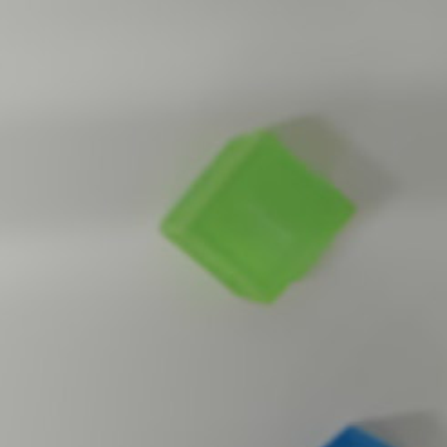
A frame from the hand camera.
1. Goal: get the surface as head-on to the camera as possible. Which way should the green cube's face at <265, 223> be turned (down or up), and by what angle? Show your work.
Normal (right, down, forward): x=0.21, y=-0.01, z=-0.98
Result: 0°.
